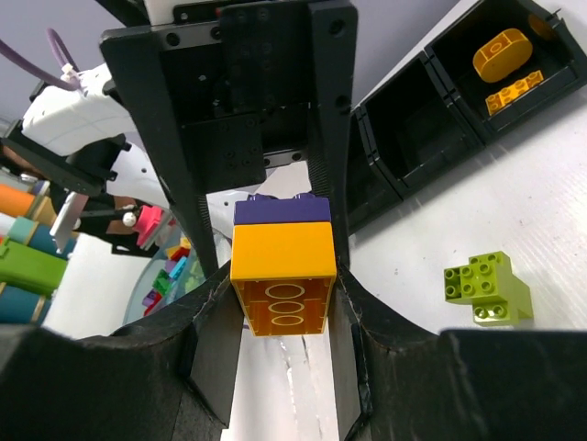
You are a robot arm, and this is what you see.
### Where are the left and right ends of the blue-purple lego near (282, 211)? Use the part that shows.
(233, 213) and (330, 209)

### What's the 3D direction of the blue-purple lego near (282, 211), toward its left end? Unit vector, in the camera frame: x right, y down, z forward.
[-1.00, 0.04, -0.05]

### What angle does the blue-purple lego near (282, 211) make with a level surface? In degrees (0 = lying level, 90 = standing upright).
50°

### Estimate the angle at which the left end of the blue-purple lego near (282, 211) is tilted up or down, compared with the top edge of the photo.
Down by 2°

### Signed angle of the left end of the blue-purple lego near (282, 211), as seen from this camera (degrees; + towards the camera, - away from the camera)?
1

